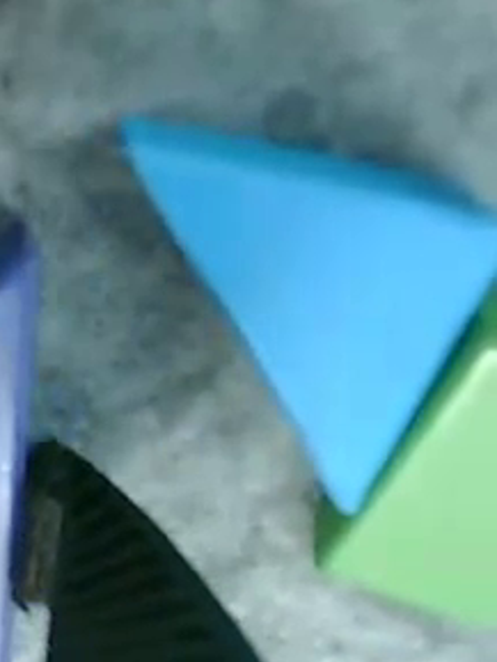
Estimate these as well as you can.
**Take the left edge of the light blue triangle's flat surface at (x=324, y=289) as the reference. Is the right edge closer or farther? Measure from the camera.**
farther

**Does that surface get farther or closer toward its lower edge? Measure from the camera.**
farther

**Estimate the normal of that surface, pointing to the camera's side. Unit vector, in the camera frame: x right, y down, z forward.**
(0.21, 0.50, -0.84)

